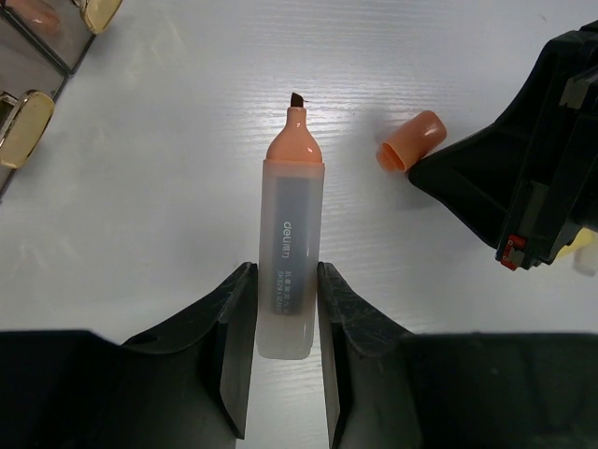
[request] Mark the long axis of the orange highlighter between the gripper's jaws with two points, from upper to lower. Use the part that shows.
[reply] [295, 93] and [284, 359]
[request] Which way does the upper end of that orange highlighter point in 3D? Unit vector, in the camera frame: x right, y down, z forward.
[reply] (0.04, -1.00, -0.05)
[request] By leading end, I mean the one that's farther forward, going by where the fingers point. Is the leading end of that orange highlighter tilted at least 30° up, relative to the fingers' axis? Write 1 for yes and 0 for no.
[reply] 1
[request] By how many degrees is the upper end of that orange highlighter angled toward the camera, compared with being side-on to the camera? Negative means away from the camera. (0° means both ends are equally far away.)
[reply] 4
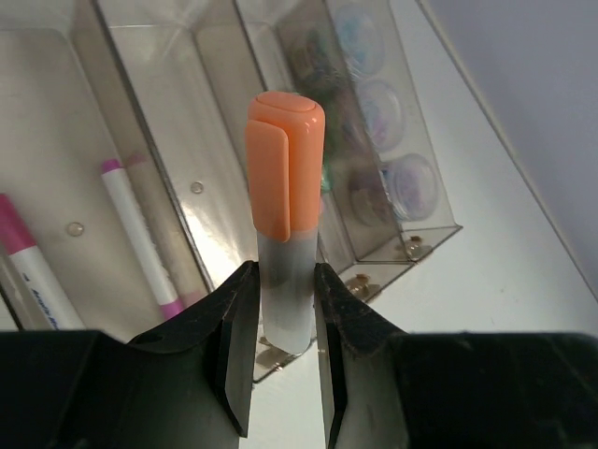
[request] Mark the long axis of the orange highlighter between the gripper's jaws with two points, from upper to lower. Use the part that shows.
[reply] [281, 91] and [289, 354]
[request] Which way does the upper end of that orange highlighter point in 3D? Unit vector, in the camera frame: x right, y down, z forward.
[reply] (0.00, -0.78, -0.62)
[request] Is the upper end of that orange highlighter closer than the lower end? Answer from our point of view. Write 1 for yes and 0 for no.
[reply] 1
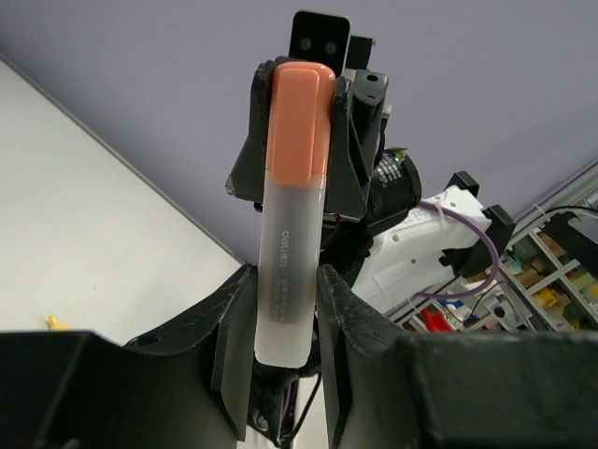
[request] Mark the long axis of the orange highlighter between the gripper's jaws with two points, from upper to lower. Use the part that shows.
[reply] [308, 62] and [274, 366]
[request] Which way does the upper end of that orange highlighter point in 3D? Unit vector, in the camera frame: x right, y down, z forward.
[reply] (0.11, -0.98, -0.19)
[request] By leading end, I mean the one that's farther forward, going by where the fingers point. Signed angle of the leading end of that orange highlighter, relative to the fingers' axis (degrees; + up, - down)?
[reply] 51
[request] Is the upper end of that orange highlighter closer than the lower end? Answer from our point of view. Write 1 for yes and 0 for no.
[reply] 1
